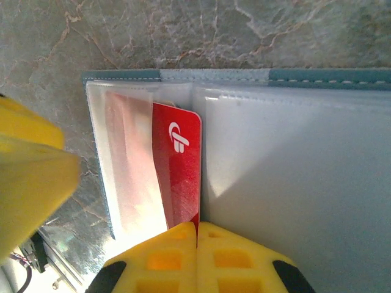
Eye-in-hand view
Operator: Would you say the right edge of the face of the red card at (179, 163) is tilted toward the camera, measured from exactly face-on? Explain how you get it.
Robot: Normal (right, down, forward): [-0.63, 0.29, -0.72]
Result: yes
